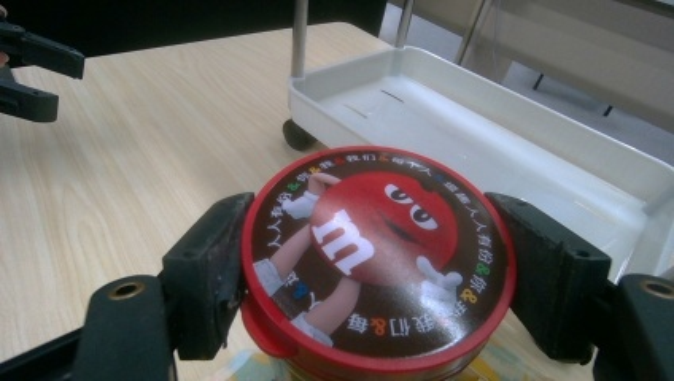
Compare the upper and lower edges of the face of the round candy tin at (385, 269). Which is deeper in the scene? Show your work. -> Normal (right, down, forward): [0.05, -0.66, -0.75]
Result: upper
